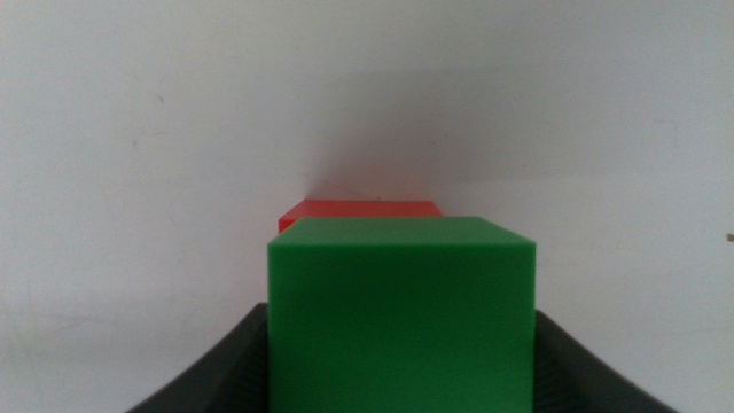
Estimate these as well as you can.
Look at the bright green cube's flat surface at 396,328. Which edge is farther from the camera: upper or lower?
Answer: the lower edge
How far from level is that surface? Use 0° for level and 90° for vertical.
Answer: 2°
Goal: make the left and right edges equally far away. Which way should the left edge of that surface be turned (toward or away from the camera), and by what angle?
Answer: turn it 4° away from the camera
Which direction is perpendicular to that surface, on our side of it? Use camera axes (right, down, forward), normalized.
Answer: x=0.02, y=0.08, z=-1.00
